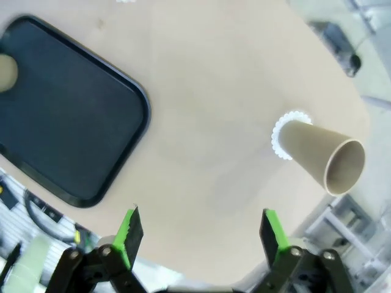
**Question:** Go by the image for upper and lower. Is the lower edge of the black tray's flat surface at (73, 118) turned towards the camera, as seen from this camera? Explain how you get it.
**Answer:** Normal (right, down, forward): (0.13, 0.34, -0.93)
Result: No.

